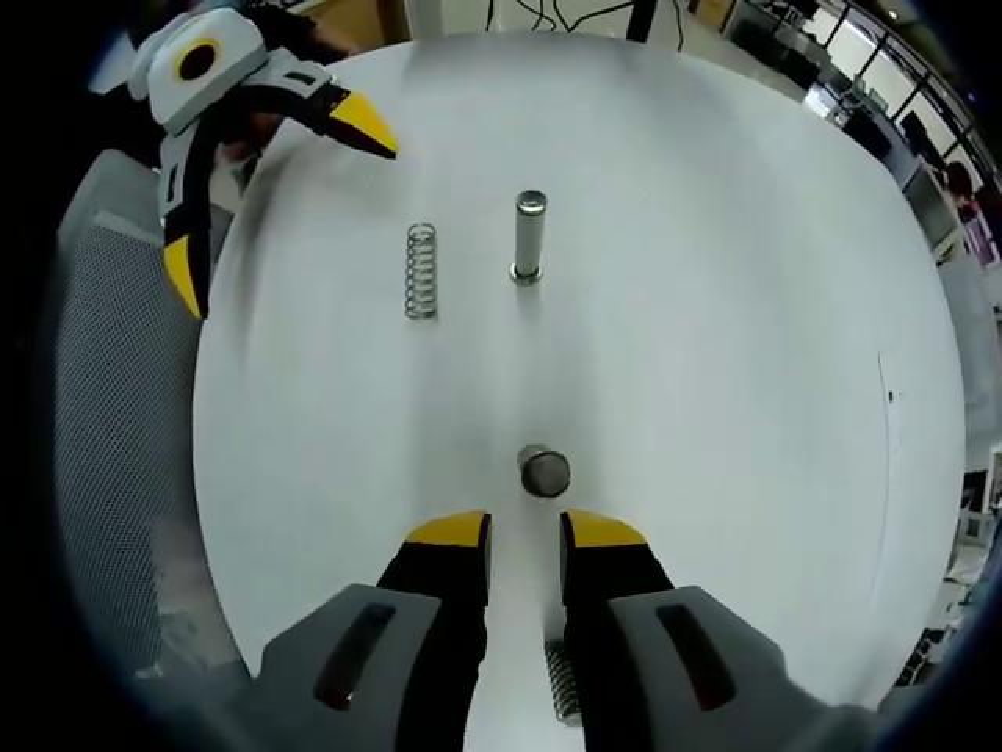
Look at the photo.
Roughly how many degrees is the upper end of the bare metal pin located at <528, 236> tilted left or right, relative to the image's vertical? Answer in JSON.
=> {"direction": "right", "degrees": 4}
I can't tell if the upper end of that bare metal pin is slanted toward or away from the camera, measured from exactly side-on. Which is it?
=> Toward.
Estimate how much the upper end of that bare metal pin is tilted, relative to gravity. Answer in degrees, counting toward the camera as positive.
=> 2
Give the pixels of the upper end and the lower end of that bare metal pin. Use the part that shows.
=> <532, 189> and <525, 283>
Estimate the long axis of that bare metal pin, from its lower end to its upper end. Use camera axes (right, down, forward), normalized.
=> [-0.04, -0.18, -0.98]
